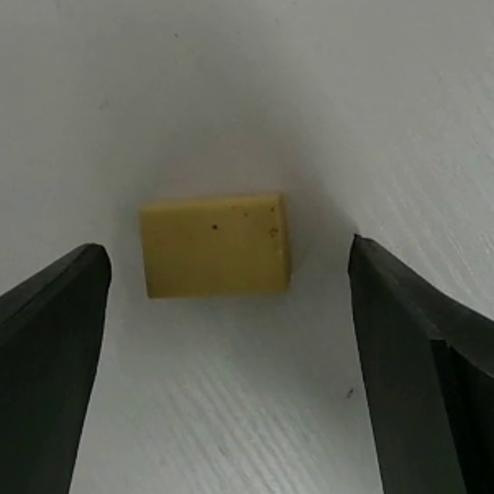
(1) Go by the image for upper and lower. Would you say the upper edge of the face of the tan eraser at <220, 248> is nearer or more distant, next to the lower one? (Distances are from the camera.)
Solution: Nearer
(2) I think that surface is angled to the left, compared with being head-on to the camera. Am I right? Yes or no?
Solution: Yes
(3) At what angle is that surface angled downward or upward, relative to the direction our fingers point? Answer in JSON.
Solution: {"direction": "up", "degrees": 44}
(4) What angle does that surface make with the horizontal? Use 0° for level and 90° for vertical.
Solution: 2°
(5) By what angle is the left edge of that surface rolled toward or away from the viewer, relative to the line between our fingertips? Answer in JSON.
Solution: {"direction": "away", "degrees": 9}
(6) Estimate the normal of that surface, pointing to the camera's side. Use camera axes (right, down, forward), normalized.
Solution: x=-0.17, y=0.23, z=-0.96
